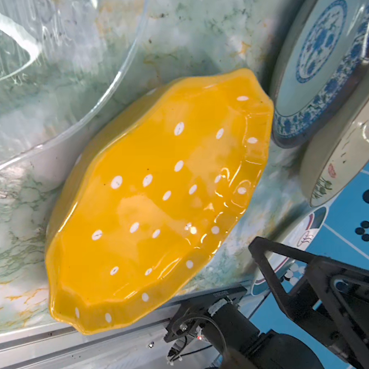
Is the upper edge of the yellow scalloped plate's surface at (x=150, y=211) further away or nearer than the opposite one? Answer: nearer
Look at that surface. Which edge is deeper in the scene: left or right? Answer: the right edge
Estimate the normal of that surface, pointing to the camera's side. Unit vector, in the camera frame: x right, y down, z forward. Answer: [0.71, 0.50, -0.49]
